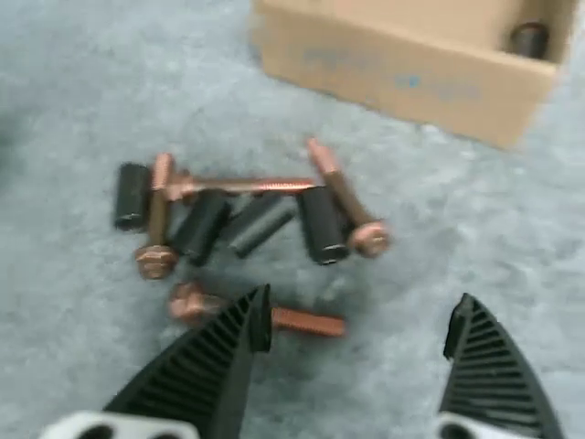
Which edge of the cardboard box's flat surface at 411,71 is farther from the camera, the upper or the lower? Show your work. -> Normal (right, down, forward): (-0.46, 0.79, -0.40)
Result: Lower.
